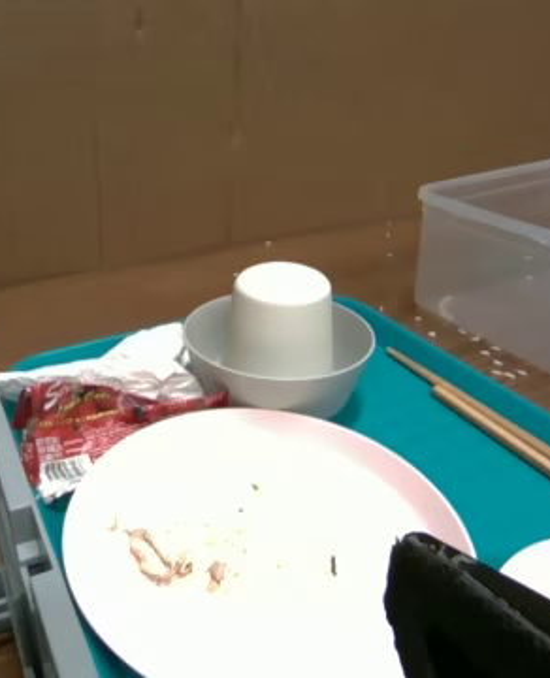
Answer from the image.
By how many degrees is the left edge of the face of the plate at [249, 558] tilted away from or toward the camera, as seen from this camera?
Toward by 5°
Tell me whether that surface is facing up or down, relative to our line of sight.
Up
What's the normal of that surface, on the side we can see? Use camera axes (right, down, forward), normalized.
(0.07, -0.84, -0.55)
